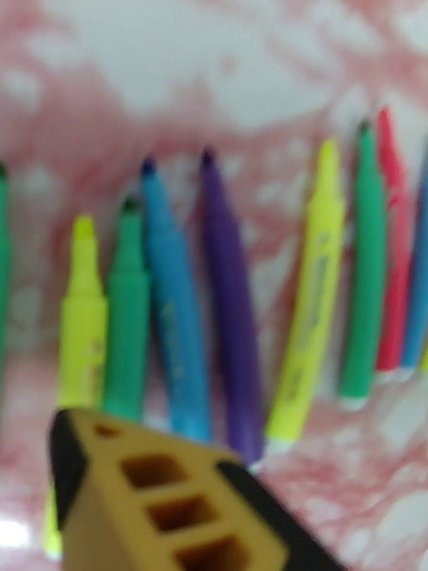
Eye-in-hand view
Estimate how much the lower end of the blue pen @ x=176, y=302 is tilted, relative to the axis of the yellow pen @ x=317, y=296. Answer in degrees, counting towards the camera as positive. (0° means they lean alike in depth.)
-9
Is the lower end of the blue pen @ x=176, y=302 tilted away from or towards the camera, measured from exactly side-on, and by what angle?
6 deg away
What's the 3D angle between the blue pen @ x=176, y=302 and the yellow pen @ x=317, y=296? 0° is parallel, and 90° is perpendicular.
24 deg
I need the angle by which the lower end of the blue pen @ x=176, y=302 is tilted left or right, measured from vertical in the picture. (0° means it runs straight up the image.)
10 deg right
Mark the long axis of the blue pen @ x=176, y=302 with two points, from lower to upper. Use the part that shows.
x=193, y=444 and x=144, y=158
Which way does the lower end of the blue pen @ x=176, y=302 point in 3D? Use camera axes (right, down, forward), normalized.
(0.21, 0.97, 0.08)
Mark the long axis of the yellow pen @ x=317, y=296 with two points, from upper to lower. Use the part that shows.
x=328, y=140 and x=279, y=448
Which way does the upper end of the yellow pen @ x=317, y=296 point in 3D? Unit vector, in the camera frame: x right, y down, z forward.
(0.17, -0.98, 0.10)
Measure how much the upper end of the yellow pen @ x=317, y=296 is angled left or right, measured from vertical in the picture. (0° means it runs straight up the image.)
9 deg right
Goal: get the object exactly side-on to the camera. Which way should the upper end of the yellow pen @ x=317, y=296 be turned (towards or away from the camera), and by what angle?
turn it 7 deg towards the camera
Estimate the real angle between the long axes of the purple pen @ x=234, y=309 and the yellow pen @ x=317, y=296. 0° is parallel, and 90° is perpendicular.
24 deg
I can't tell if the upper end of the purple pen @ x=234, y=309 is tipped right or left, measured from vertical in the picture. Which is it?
left
